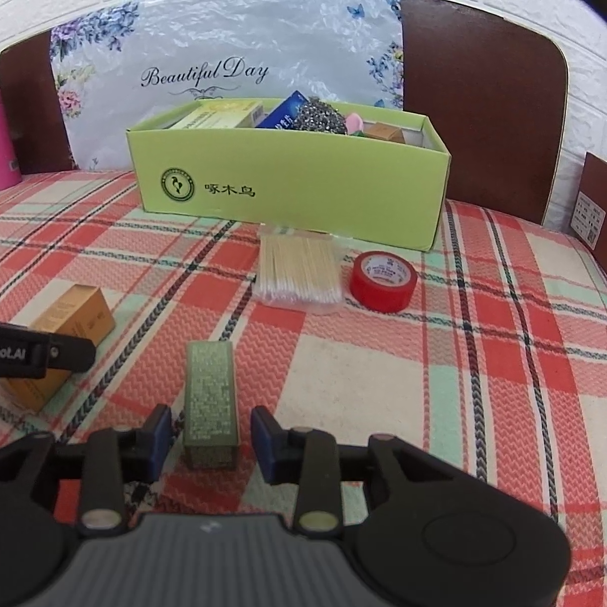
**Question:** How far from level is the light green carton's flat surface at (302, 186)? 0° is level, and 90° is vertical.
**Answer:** 87 degrees

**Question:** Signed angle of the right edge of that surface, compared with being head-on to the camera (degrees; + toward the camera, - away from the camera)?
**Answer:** 13

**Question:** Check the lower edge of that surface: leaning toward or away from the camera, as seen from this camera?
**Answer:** away

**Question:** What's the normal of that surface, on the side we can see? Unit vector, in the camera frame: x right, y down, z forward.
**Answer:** [-0.23, 0.64, -0.73]

